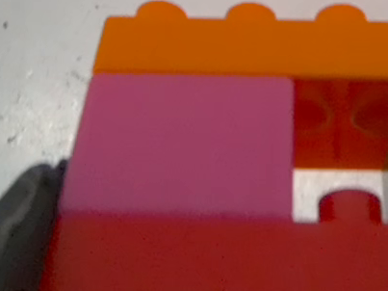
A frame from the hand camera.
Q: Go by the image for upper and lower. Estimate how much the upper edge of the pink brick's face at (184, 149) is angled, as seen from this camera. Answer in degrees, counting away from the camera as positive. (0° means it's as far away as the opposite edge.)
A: 30
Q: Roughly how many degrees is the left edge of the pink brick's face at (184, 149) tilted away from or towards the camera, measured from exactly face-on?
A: 5 degrees away from the camera
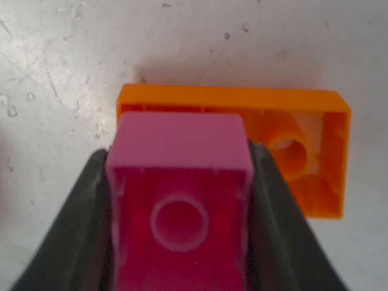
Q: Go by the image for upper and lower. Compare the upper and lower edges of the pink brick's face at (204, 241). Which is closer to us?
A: the upper edge
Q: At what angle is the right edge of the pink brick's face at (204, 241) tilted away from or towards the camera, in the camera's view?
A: 5 degrees away from the camera
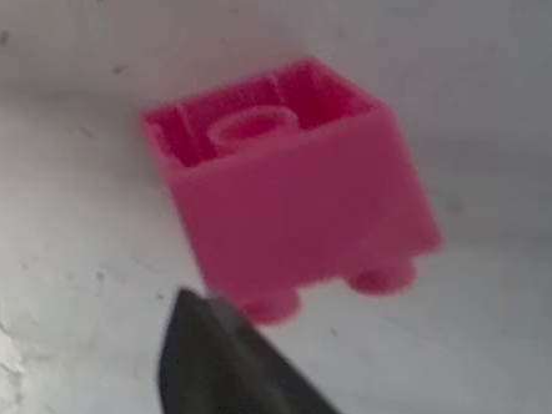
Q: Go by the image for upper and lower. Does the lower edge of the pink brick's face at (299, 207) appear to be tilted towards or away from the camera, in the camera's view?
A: away from the camera
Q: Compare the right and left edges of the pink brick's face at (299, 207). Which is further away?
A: the right edge
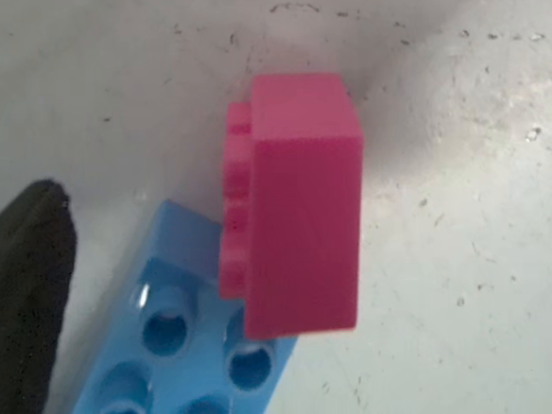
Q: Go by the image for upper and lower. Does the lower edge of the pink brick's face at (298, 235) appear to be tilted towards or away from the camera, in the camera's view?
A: away from the camera
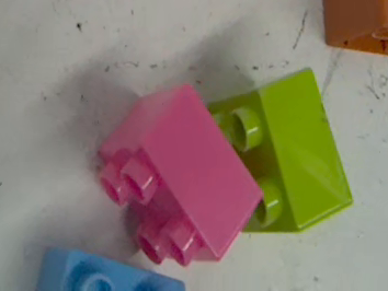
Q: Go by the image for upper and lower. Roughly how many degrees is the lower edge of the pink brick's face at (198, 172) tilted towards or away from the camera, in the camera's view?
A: 4 degrees towards the camera
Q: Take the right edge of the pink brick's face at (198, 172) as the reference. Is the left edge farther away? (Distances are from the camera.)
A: no
